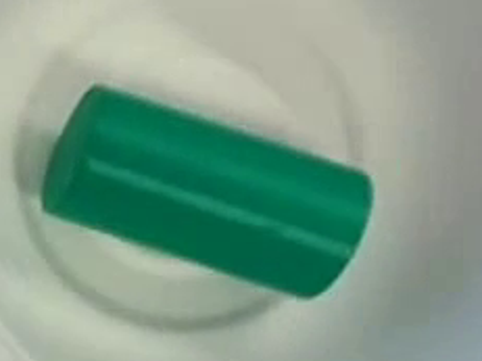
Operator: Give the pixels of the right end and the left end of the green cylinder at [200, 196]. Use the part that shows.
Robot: [355, 255] and [54, 140]
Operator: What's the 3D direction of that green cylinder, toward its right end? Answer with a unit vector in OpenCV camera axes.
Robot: [0.87, 0.40, 0.30]
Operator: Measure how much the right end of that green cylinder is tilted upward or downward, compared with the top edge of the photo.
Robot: downward by 21°
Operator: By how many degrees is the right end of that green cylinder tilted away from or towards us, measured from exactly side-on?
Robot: away from us by 17°
